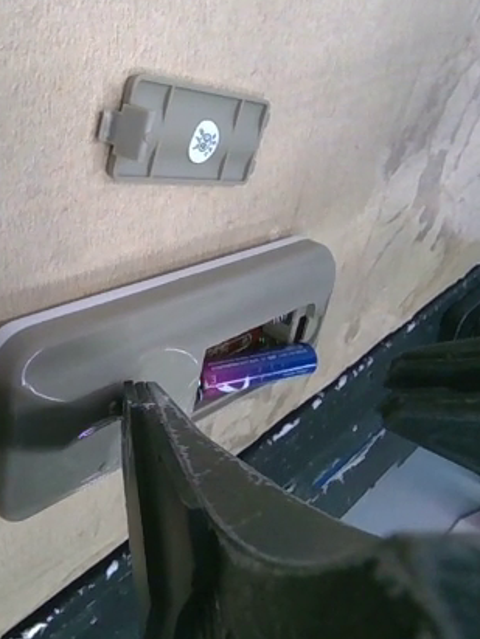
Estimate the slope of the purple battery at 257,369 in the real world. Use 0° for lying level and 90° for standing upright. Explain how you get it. Ends: right 315,356; left 200,382
Axis, left to right (right, down, forward): (0.68, -0.11, 0.72)
Up: (0.79, 0.40, -0.46)
Result: 9 degrees
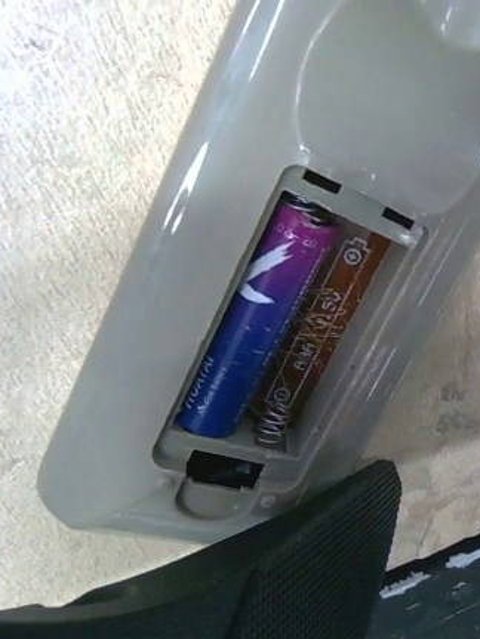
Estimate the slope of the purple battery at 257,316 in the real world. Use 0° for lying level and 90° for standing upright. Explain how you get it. Ends: lower 199,434; upper 313,203
Axis, upper to lower (right, down, forward): (-0.38, 0.85, 0.38)
Up: (-0.02, 0.39, -0.92)
Result: 1 degree
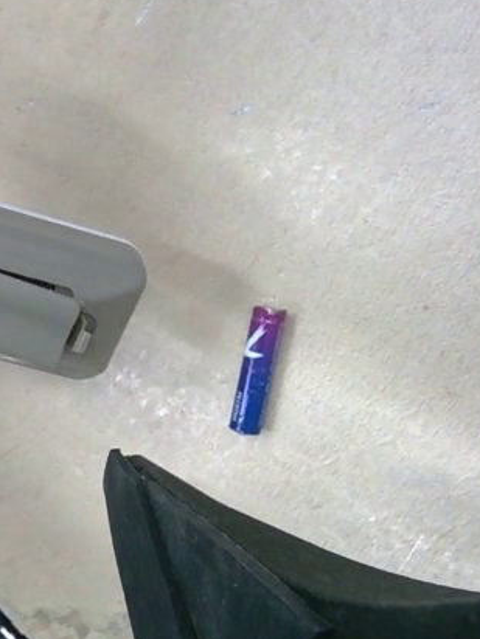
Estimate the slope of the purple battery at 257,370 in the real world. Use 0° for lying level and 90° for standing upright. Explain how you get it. Ends: lower 243,433; upper 270,307
Axis, upper to lower (right, down, forward): (-0.18, 0.98, 0.10)
Up: (-0.35, 0.04, -0.93)
Result: 0 degrees
